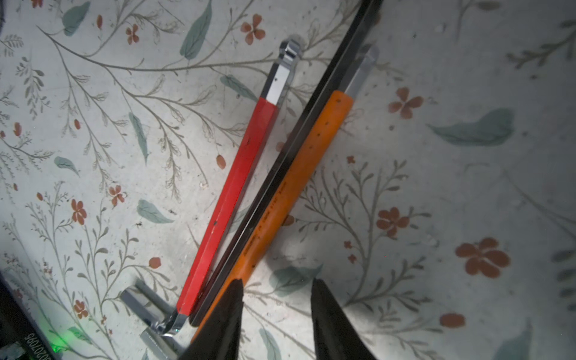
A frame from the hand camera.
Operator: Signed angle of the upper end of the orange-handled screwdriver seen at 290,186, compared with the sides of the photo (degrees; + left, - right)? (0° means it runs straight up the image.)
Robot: -31
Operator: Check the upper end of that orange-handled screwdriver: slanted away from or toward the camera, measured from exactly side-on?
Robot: toward the camera
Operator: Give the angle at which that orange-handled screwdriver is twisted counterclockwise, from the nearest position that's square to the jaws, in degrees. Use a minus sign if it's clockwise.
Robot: -31
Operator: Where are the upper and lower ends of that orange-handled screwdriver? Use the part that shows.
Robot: 374,46 and 204,330
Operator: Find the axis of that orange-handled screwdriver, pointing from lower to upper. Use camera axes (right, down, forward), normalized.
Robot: [0.52, -0.83, -0.21]
